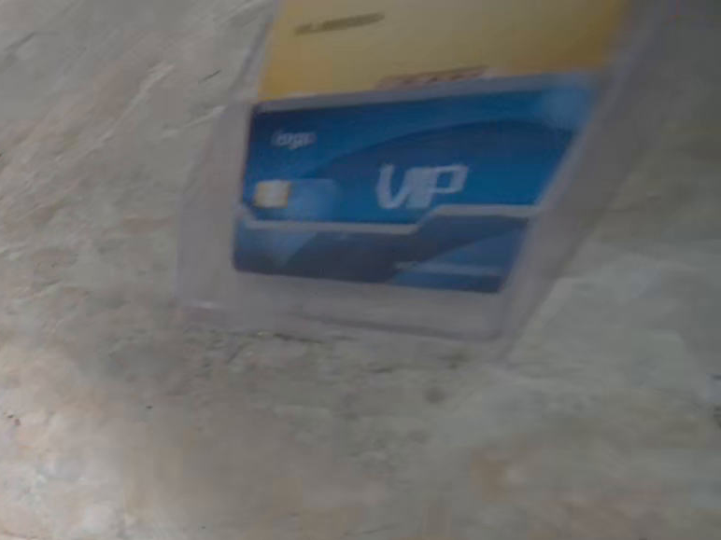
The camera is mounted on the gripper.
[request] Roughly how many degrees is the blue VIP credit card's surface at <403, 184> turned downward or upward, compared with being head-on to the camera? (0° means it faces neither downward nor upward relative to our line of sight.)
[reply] 21 deg downward.
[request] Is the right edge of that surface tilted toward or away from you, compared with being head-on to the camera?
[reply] Toward me.
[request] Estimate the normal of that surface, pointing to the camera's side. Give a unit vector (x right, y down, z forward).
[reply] (-0.38, 0.39, -0.84)
